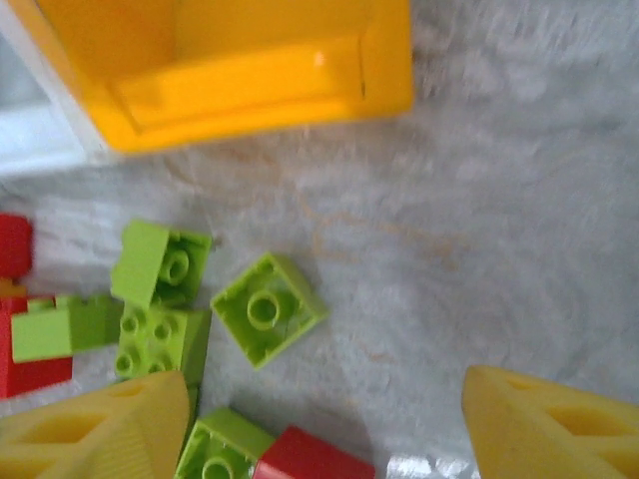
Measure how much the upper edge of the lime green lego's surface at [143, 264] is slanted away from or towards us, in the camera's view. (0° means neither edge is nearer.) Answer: 1° away.
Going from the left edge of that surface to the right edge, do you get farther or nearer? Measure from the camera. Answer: Nearer.
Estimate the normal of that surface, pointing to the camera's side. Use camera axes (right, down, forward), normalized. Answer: (-0.26, -0.07, -0.96)
